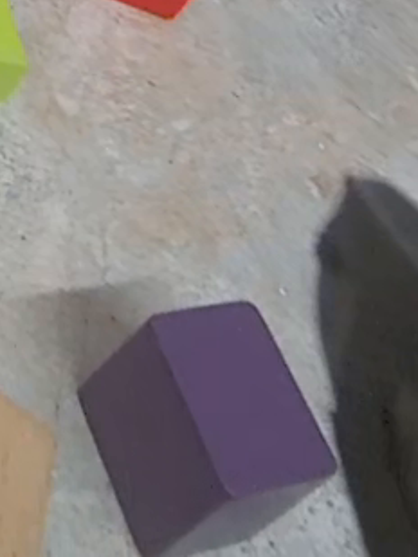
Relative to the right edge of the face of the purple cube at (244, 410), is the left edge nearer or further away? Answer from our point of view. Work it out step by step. Normal (right, down, forward): (0.61, -0.47, -0.64)
Result: nearer
